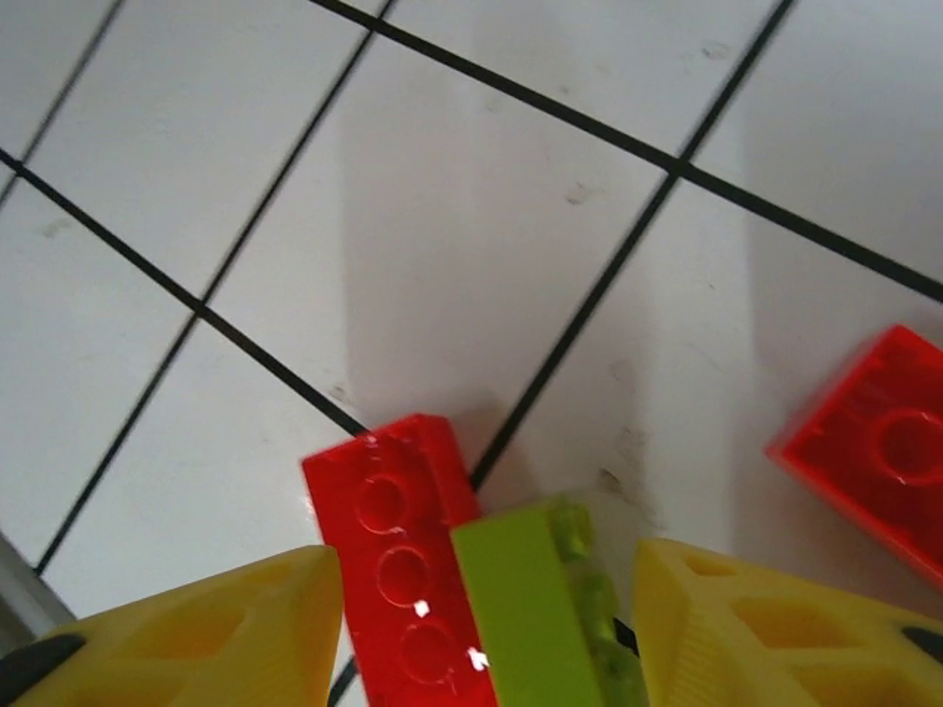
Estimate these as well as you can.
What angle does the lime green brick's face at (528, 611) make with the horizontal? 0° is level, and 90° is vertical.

3 degrees

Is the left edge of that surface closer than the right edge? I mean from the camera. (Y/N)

N

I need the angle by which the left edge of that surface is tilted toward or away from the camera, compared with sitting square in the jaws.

13 degrees away

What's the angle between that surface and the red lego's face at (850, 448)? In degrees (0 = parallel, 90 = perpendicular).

4 degrees

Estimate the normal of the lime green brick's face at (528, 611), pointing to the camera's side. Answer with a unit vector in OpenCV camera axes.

x=-0.24, y=-0.17, z=-0.96

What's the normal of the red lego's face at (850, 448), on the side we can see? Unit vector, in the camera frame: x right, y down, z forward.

x=-0.25, y=-0.10, z=-0.96

